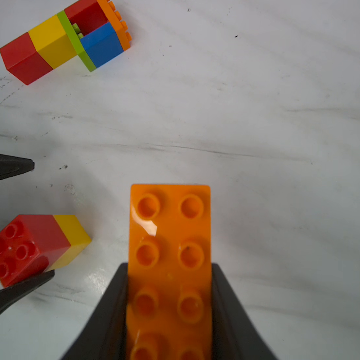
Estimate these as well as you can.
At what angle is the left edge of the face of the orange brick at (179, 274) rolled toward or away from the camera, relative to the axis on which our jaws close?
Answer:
0 degrees
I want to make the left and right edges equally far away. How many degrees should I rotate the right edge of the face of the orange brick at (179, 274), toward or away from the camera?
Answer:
Turn it 3 degrees toward the camera
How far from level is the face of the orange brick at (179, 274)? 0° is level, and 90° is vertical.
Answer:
7 degrees
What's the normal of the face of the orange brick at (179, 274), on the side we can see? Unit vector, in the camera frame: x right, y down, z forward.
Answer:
(0.05, -0.08, -1.00)
